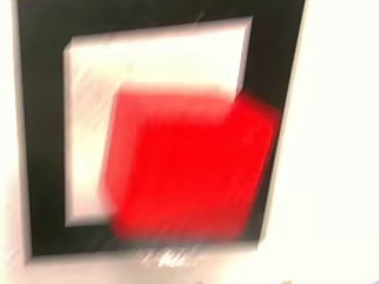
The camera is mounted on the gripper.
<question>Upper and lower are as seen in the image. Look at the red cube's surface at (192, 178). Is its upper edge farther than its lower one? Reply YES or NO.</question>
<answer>NO</answer>
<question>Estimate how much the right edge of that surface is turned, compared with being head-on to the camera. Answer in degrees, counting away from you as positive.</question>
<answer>15</answer>
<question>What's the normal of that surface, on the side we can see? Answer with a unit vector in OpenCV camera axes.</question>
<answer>[0.24, 0.32, -0.92]</answer>
